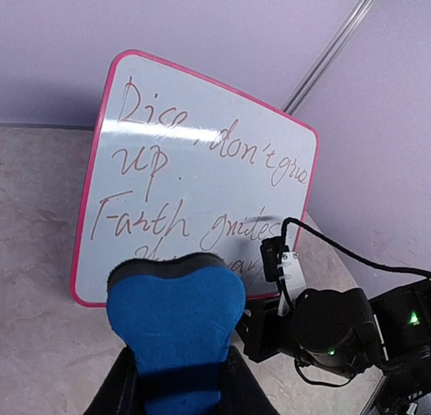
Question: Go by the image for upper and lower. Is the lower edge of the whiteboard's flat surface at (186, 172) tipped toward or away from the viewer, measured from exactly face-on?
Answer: away

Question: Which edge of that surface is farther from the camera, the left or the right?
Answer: right

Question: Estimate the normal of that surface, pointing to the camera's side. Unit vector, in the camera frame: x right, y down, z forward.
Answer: (0.58, 0.22, -0.79)

